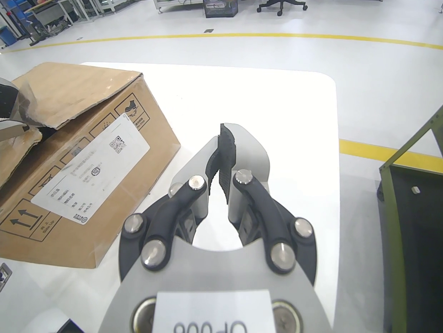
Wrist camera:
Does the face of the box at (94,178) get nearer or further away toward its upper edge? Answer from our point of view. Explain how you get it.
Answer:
Normal (right, down, forward): (0.89, 0.32, -0.33)
Result: nearer
